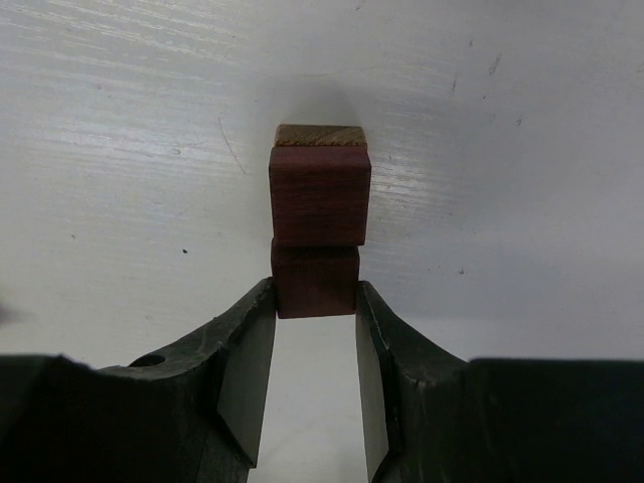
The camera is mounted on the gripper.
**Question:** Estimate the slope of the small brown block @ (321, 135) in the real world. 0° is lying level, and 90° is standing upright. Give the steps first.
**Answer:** Ends: right (366, 135); left (274, 135)
Axis, left to right (right, down, forward): (1.00, 0.00, 0.02)
Up: (0.03, 0.61, -0.79)
Result: 1°

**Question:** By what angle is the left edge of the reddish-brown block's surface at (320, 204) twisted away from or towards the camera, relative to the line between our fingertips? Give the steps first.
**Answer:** Normal (right, down, forward): (0.01, 0.57, -0.82)
Line between the fingertips: (1.00, 0.00, -0.03)
Result: 2° towards

